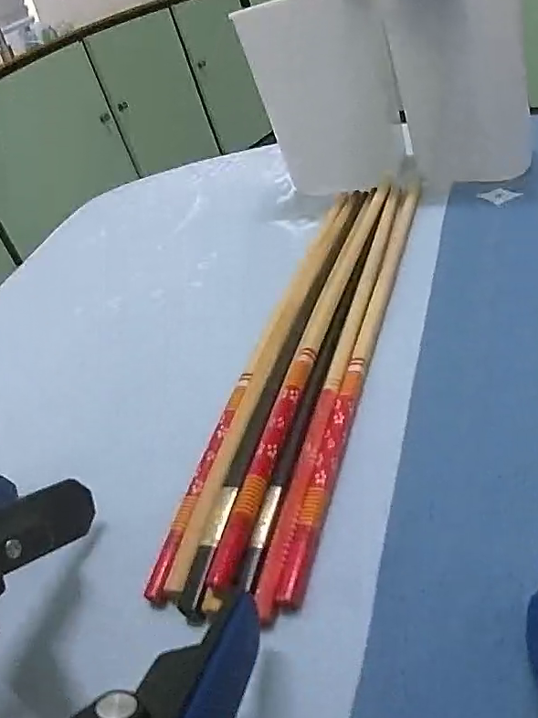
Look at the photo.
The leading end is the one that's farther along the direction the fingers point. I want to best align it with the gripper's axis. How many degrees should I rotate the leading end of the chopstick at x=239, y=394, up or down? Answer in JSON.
{"turn": "down", "degrees": 38}
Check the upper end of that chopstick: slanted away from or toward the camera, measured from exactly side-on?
away
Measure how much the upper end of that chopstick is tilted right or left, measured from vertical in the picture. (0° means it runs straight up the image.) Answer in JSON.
{"direction": "right", "degrees": 27}
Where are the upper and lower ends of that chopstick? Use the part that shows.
x=348, y=196 and x=147, y=599
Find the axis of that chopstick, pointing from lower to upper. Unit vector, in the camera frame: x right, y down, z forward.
x=0.33, y=-0.67, z=0.67
